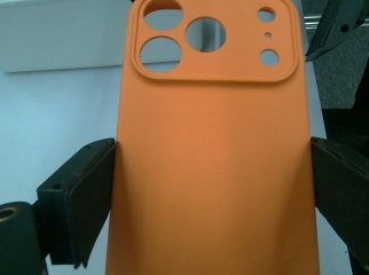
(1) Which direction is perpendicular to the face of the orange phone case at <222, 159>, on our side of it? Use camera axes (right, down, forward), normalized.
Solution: x=-0.01, y=-0.20, z=-0.98
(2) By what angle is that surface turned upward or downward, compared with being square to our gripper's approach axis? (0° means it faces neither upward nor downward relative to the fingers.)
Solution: 29 degrees up
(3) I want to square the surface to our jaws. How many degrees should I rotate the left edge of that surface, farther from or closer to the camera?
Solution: 0 degrees
